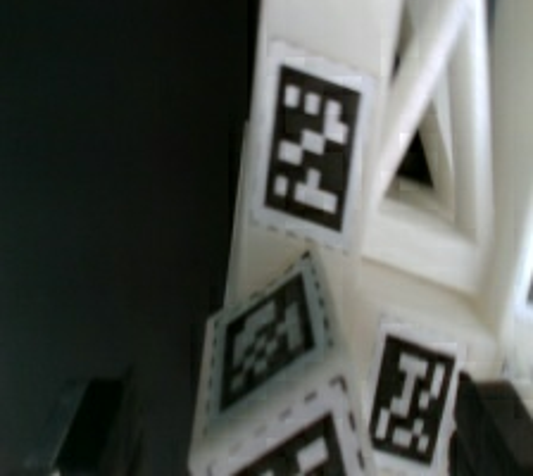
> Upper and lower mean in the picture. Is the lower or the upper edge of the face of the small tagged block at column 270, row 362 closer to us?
The lower edge.
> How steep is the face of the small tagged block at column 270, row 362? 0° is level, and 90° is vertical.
89°.
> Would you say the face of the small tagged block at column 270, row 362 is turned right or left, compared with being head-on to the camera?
Left.
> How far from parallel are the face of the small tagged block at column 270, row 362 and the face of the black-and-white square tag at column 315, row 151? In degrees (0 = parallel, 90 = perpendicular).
89°.
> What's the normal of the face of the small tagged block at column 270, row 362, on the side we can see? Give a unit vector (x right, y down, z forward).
(-0.40, -0.85, -0.34)
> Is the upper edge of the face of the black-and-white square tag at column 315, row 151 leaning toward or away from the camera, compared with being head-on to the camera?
Toward the camera.
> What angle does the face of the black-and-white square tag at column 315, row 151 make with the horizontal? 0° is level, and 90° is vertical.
2°.
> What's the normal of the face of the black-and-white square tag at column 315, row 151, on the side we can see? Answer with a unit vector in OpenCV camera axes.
(0.02, 0.35, -0.94)
